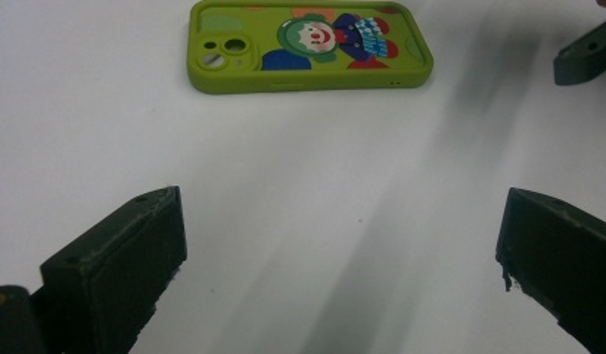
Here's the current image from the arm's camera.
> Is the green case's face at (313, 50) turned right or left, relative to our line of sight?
right
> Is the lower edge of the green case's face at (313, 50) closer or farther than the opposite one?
closer
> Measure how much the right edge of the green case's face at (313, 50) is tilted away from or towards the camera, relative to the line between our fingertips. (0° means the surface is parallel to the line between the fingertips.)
away by 7°
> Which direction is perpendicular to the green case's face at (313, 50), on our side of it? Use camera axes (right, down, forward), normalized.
(0.09, -0.51, -0.85)
